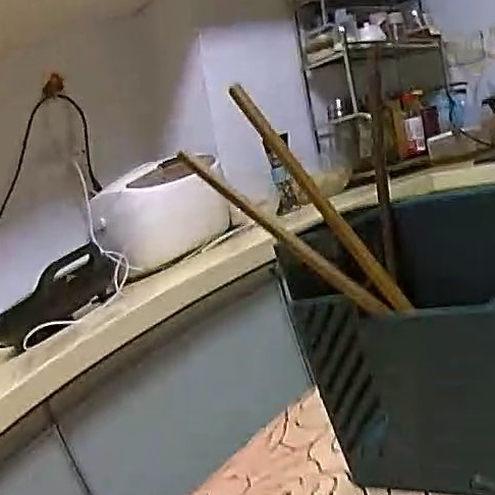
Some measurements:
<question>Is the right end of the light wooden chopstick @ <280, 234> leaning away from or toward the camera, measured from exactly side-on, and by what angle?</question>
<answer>8° toward</answer>
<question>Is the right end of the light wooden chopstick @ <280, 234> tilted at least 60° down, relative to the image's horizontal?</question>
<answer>No</answer>
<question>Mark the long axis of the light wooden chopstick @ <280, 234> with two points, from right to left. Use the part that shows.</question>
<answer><386, 317> and <177, 153></answer>
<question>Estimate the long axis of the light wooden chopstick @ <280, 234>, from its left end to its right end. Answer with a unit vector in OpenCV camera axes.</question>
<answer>[0.78, 0.60, -0.16]</answer>
